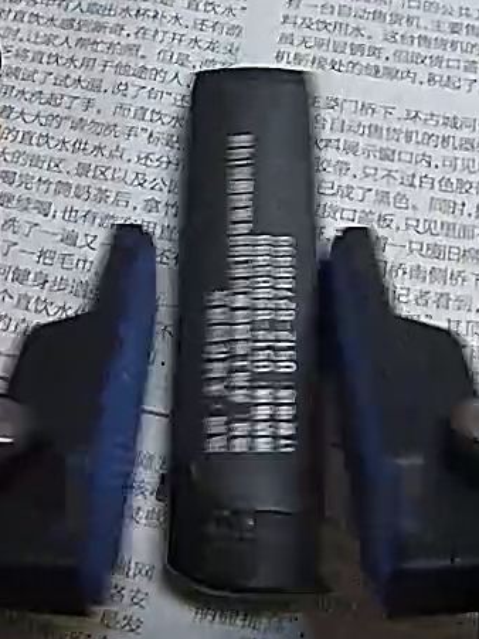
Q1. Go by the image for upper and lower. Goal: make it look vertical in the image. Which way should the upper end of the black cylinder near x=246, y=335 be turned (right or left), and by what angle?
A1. Turn it left by 2 deg

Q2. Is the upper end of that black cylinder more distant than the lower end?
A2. Yep

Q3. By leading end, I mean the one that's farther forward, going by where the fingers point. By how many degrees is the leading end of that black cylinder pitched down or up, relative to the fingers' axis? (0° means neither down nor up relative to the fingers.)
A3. Up by 42 deg

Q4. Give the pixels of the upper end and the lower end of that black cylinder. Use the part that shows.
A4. x=253, y=67 and x=238, y=599

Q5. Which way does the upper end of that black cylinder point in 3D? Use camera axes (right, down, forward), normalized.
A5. x=0.03, y=-0.97, z=0.26

